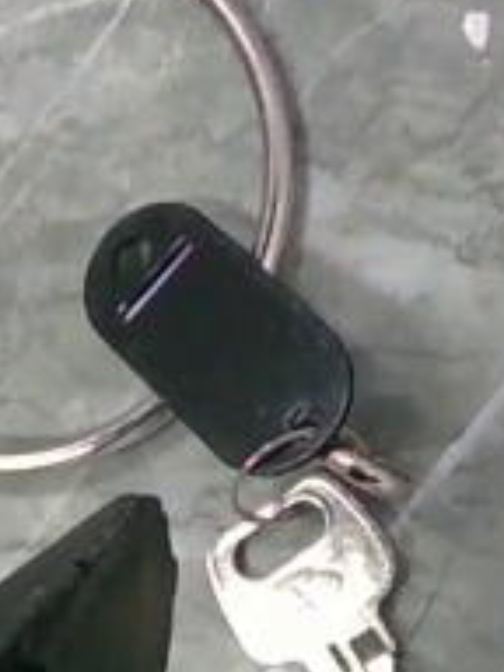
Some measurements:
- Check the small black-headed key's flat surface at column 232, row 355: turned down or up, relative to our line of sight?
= up
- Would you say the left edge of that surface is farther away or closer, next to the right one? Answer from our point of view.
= farther away
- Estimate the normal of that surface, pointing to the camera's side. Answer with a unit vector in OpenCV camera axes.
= x=-0.39, y=-0.24, z=-0.89
